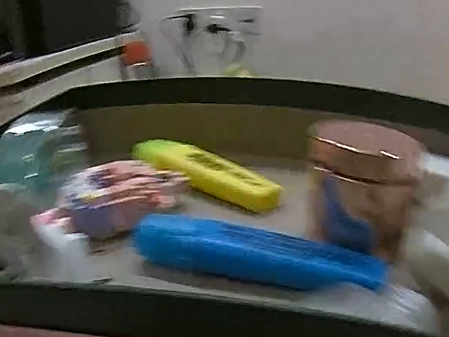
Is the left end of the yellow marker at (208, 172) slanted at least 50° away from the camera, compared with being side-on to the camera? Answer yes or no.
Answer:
No.
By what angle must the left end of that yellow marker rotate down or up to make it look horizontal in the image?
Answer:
Turn it 25° down.
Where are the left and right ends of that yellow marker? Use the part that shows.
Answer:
(135, 141) and (279, 207)
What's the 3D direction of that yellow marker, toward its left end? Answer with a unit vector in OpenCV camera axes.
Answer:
x=-0.71, y=-0.34, z=0.61
